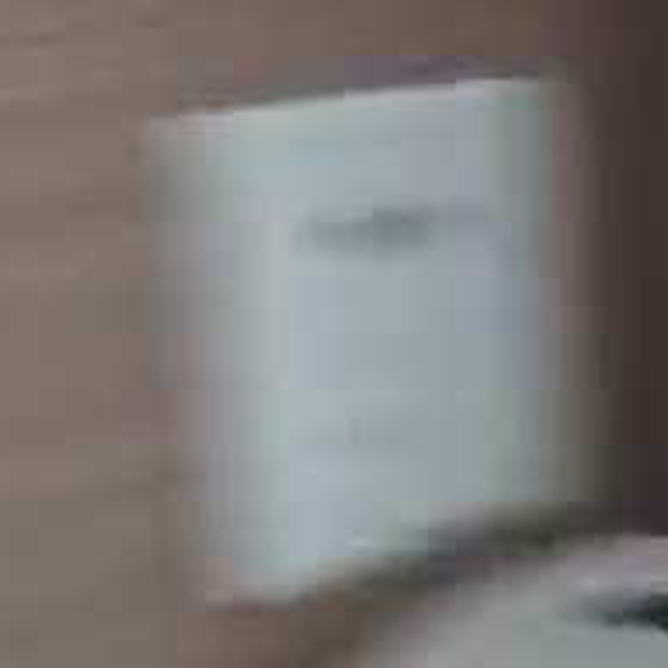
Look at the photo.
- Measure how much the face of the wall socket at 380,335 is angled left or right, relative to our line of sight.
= Right by 48°
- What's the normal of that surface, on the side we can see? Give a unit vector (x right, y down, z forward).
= [0.73, 0.03, -0.69]
